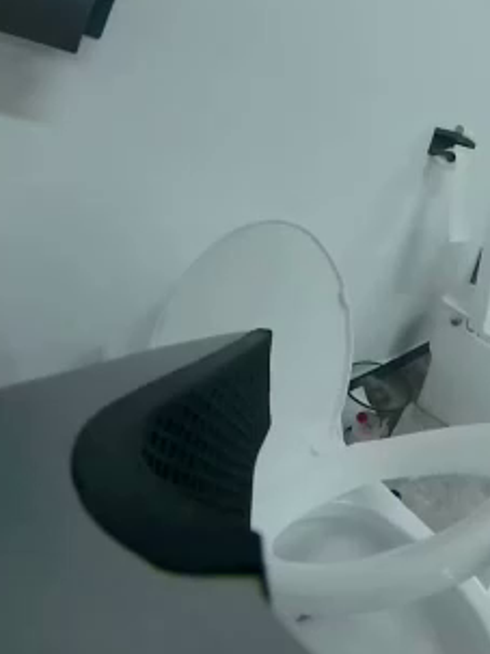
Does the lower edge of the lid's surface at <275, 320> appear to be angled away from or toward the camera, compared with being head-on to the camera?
away from the camera

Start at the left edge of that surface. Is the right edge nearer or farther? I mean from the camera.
farther

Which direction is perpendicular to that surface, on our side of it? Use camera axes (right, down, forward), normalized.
[0.48, 0.35, -0.80]

